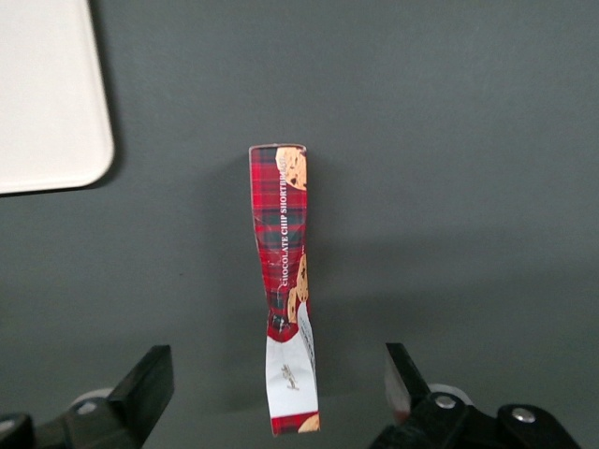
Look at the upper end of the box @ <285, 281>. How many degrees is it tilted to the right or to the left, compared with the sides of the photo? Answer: 6 deg left
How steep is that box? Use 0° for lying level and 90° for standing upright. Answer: 2 deg
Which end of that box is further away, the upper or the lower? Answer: Lower
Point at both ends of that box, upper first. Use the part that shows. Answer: <271, 144> and <299, 433>
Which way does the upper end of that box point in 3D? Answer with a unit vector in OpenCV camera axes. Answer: (-0.08, -0.97, -0.22)
